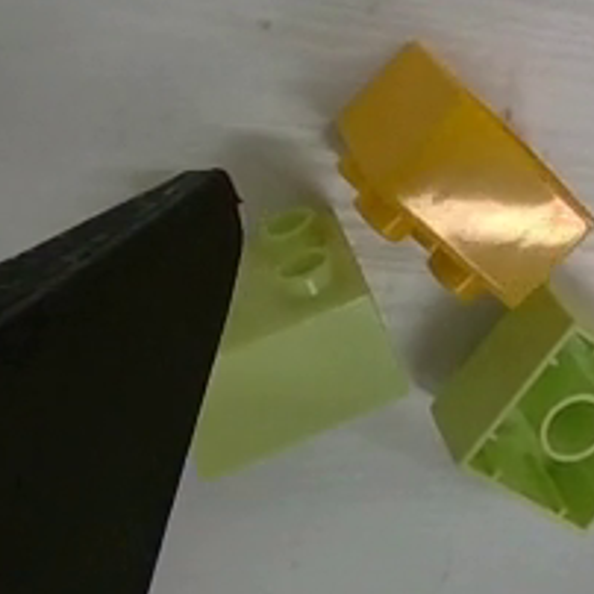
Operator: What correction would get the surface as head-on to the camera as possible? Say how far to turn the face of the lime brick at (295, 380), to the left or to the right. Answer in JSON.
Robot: {"turn": "left", "degrees": 16}
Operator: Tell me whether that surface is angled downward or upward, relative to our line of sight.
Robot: down
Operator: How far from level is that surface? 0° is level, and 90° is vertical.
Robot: 8°
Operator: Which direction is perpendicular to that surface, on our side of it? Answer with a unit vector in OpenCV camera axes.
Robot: (0.21, 0.53, -0.82)
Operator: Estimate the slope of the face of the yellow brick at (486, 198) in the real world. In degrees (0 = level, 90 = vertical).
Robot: 2°
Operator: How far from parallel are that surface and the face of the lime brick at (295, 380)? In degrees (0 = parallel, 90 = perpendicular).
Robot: 10°
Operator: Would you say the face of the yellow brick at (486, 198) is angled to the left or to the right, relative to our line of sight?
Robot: right
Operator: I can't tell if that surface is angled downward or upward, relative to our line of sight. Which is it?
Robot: down
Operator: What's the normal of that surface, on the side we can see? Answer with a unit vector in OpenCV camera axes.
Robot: (0.10, 0.43, -0.89)
